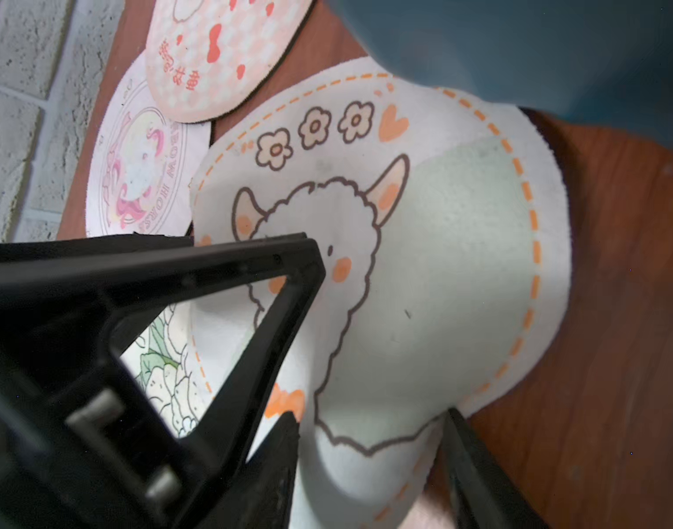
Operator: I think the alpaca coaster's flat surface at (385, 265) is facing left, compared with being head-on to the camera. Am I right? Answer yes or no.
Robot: Yes
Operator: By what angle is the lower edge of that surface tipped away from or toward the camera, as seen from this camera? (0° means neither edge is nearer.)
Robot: 6 degrees toward the camera
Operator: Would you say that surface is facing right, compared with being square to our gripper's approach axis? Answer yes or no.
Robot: No
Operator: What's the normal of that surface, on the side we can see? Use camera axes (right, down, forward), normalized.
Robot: (-0.58, -0.09, -0.81)
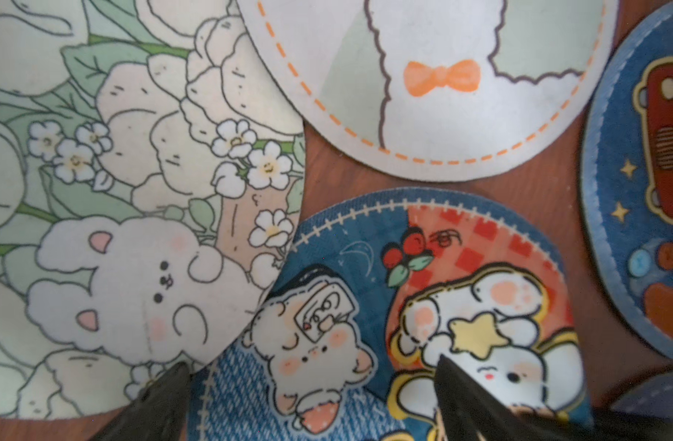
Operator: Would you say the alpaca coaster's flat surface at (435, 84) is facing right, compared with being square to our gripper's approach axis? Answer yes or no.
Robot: Yes
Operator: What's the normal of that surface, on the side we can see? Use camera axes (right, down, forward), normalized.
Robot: (0.22, 0.01, -0.98)
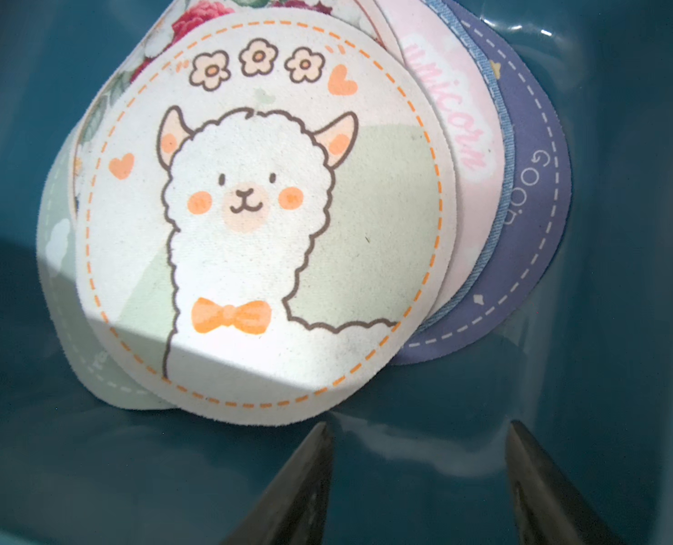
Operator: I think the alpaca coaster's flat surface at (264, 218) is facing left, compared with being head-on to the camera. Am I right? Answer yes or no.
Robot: Yes
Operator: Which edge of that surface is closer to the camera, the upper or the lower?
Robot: The lower edge
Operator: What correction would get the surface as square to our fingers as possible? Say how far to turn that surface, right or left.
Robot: Turn it 4 degrees right
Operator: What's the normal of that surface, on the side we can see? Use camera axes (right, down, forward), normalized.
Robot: (-0.34, -0.10, -0.94)
